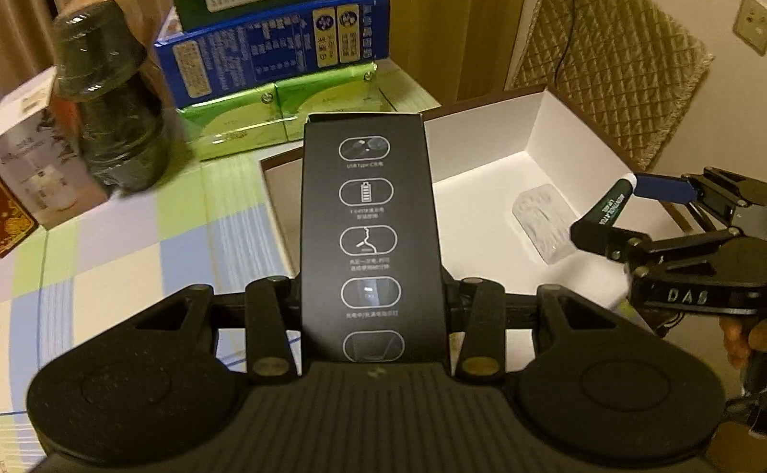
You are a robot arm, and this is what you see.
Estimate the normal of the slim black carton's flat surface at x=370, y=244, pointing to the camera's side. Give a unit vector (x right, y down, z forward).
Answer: (0.01, -0.27, -0.96)
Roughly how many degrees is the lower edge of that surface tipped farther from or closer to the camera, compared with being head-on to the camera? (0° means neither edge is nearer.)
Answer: closer to the camera by 15°
